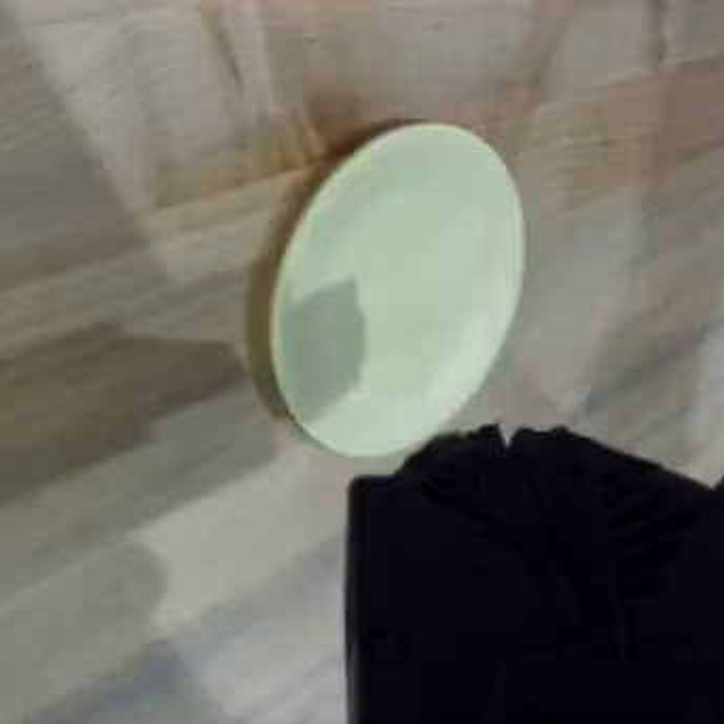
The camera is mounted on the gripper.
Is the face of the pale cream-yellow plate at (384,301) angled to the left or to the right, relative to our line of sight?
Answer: Right.
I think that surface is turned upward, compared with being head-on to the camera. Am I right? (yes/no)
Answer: No.
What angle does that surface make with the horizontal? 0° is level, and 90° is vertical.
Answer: 2°.
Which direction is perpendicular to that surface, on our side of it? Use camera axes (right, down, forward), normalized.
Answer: x=0.64, y=0.36, z=-0.68
